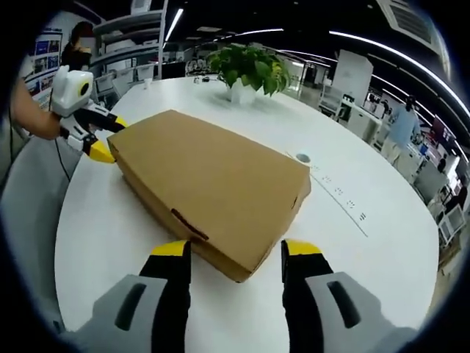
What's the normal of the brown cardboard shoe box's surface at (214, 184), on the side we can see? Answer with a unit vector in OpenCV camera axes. [0.07, -0.72, -0.69]
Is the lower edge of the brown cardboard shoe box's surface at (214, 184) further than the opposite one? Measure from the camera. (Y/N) N
